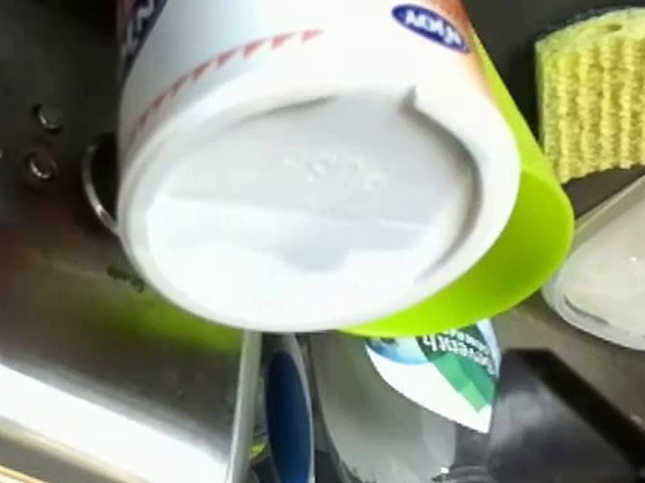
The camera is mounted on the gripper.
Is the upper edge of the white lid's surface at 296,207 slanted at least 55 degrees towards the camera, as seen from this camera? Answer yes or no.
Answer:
no
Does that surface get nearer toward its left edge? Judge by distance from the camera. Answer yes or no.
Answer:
yes
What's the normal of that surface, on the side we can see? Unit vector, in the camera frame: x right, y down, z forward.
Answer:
x=0.15, y=0.69, z=-0.71
